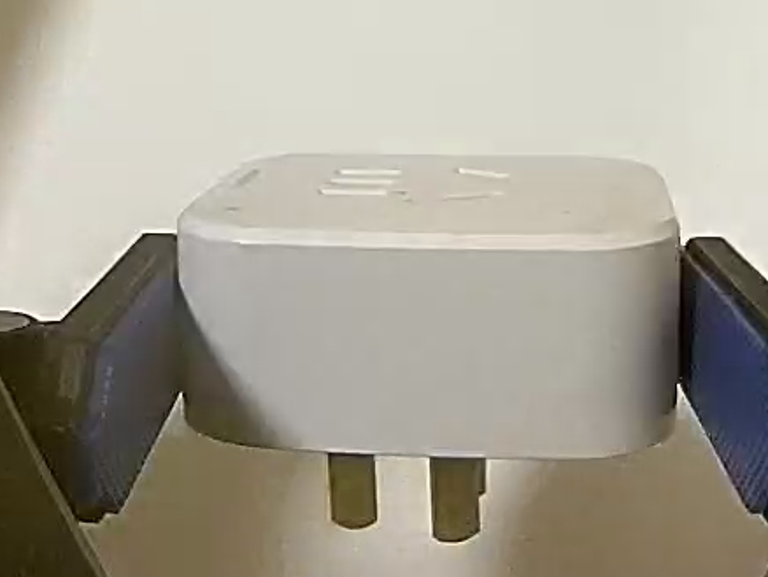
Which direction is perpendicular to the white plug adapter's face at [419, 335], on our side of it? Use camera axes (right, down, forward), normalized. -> (-0.15, 0.38, -0.91)
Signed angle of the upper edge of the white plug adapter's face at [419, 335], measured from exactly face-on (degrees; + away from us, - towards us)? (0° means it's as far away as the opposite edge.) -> -25
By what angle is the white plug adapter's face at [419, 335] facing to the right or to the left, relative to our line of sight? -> Left by 8 deg
